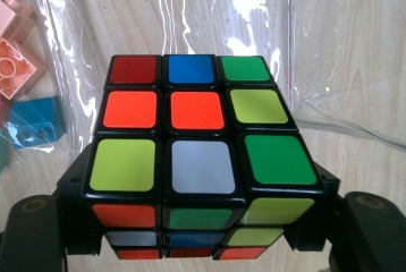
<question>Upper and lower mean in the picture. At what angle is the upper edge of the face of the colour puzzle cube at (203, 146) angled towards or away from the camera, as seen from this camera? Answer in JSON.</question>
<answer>{"direction": "away", "degrees": 34}</answer>
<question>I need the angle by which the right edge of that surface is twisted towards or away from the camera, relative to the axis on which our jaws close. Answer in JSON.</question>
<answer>{"direction": "towards", "degrees": 1}</answer>
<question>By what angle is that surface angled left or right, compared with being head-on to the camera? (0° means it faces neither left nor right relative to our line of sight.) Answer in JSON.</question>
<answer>{"direction": "right", "degrees": 8}</answer>
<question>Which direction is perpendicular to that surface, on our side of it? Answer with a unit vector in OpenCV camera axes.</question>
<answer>(0.11, -0.59, -0.80)</answer>
